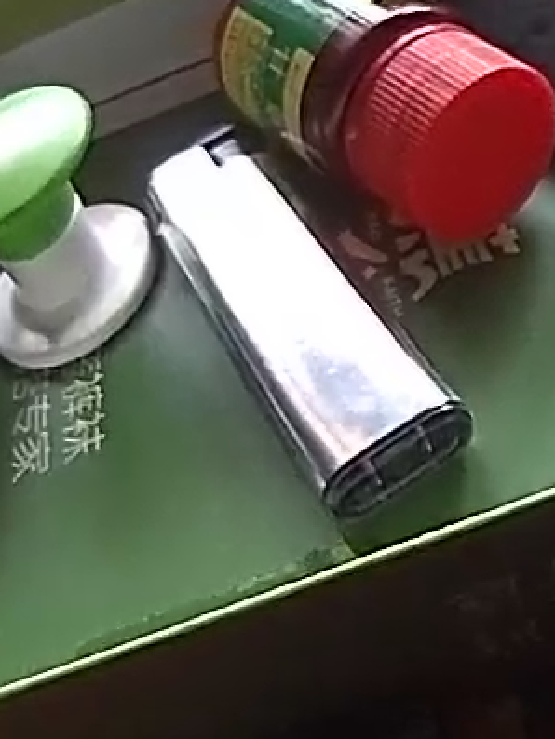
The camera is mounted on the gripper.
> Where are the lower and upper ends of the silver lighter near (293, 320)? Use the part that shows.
(412, 489) and (183, 146)
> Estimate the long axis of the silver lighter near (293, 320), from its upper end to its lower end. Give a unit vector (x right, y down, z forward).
x=0.39, y=0.58, z=-0.71
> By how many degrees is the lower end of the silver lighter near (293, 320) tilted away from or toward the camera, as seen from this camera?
Toward by 49 degrees
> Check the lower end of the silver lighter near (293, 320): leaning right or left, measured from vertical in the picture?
Right
